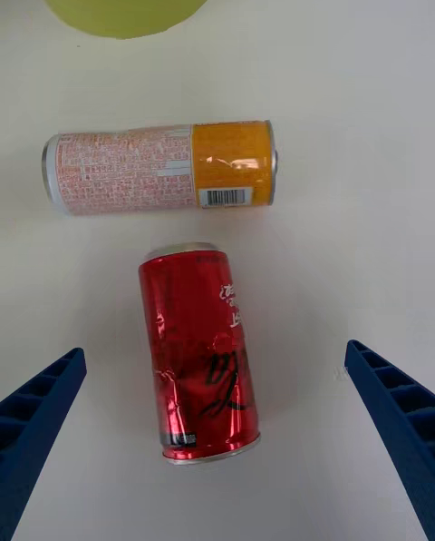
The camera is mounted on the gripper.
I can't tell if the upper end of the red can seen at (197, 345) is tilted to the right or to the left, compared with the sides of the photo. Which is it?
to the left
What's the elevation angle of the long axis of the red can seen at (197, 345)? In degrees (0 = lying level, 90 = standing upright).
0°
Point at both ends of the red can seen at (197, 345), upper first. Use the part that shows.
(183, 244) and (213, 459)
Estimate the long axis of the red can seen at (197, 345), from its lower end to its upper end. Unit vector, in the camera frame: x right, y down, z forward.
x=-0.16, y=-0.97, z=0.20
